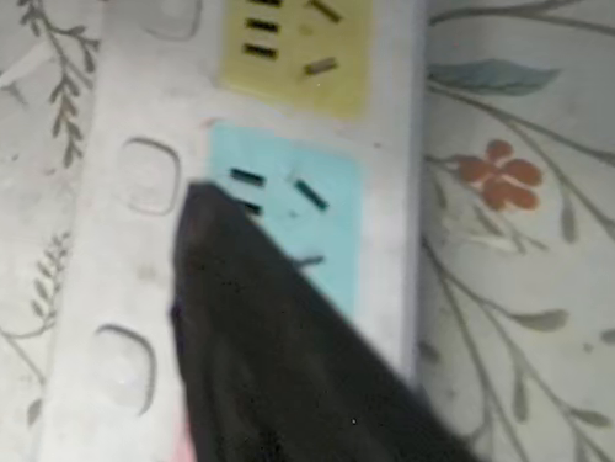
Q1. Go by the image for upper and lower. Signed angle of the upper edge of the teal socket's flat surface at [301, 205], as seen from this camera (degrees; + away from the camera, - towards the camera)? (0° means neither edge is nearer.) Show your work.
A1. Normal (right, down, forward): [-0.06, -0.01, -1.00]
Result: 2

